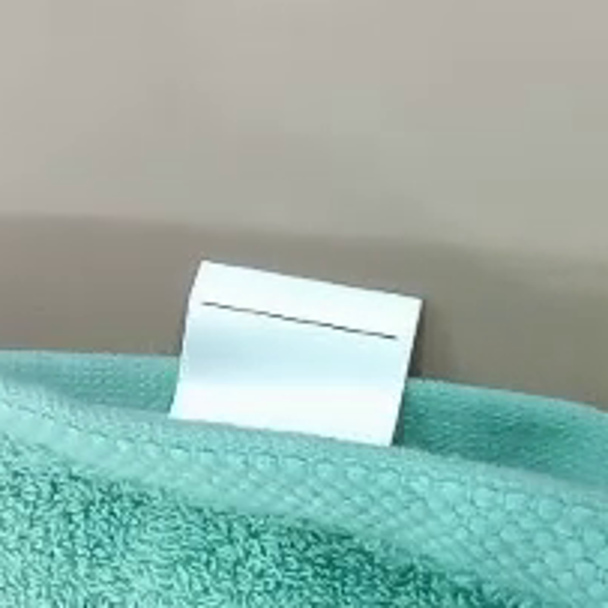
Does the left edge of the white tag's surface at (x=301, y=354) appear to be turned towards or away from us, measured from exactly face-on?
Away.

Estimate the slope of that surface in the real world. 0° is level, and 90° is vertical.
18 deg.

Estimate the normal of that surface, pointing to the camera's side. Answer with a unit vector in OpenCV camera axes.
(-0.24, -0.13, -0.96)

